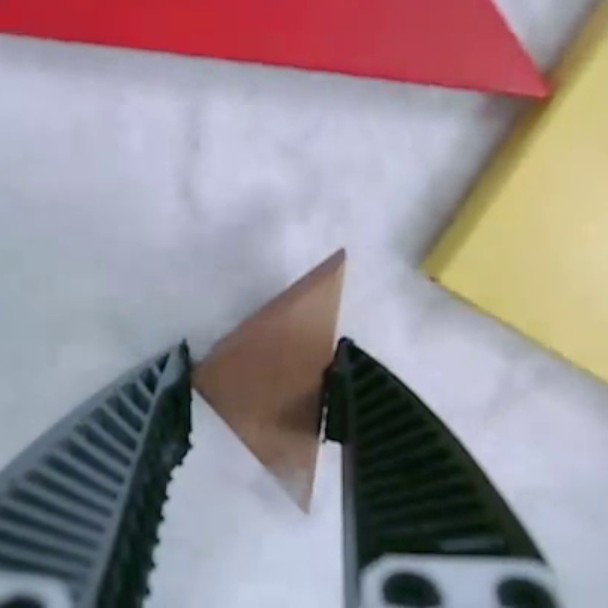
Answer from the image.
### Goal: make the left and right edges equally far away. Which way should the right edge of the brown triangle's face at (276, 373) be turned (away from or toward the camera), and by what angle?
Turn it 6° toward the camera

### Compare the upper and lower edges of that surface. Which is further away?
The lower edge

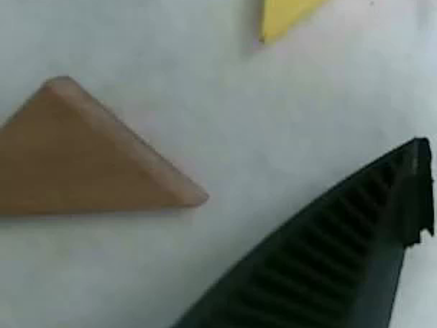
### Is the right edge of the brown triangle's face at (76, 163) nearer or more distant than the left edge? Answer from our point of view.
Nearer

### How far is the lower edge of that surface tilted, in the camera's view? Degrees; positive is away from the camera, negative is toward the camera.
12

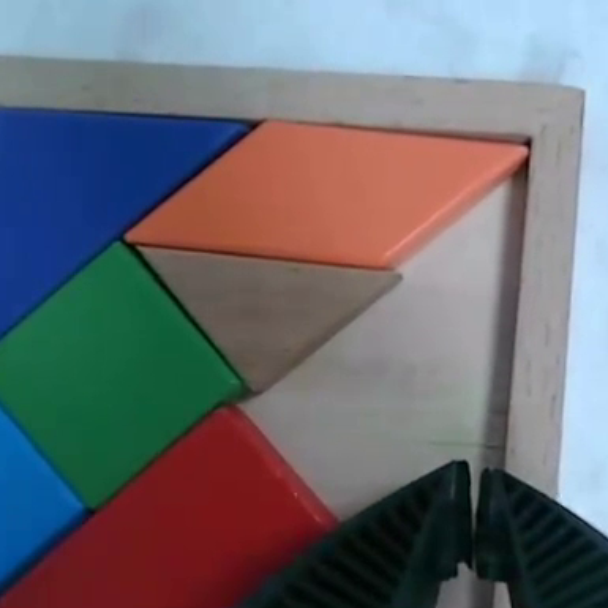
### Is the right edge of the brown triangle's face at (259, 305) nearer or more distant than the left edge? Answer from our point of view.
Nearer

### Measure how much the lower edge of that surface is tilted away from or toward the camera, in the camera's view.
6° toward the camera

